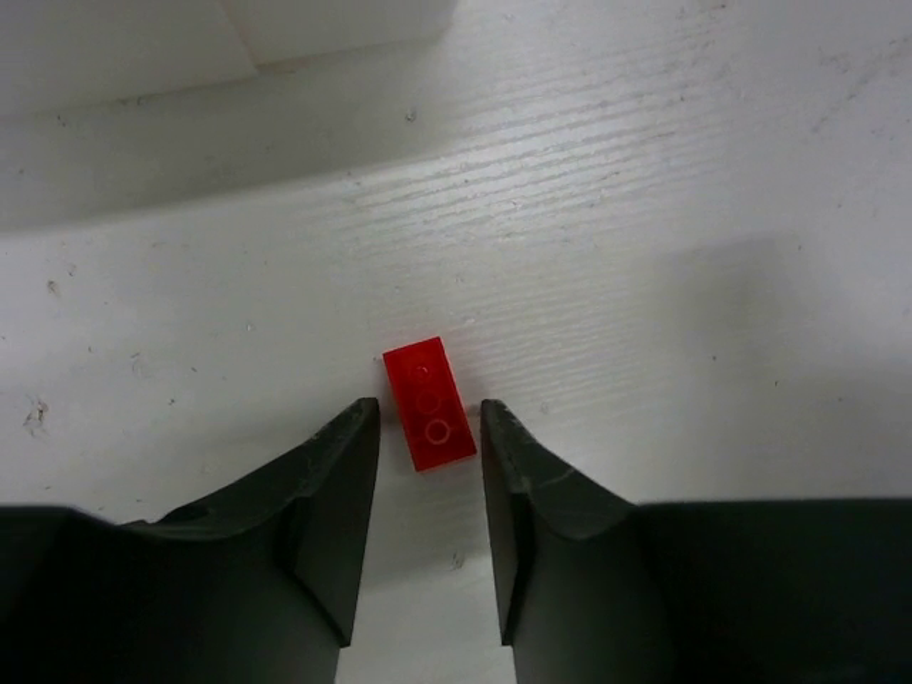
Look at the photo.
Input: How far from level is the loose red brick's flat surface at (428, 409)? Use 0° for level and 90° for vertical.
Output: 1°.
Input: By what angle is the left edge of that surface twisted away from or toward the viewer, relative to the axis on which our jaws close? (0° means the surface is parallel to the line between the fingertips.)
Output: 5° toward.
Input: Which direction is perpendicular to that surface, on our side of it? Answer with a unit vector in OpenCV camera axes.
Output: (0.07, 0.04, -1.00)
